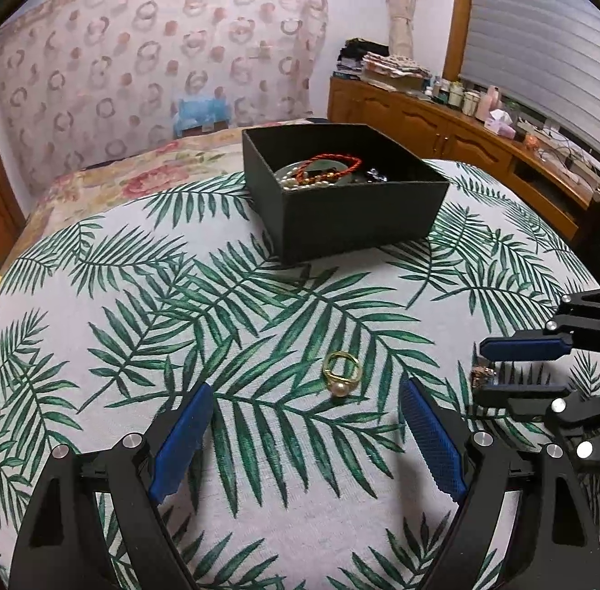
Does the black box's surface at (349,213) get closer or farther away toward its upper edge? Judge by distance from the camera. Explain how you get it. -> Normal (right, down, forward): x=0.34, y=0.76, z=-0.56
Result: Closer
